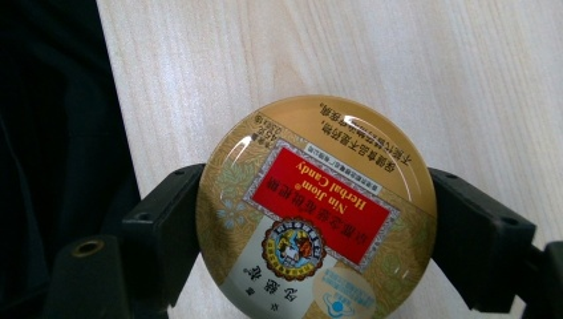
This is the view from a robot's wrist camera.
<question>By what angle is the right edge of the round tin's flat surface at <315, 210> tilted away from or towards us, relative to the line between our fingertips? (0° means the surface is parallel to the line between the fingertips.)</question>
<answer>Towards us by 3°</answer>
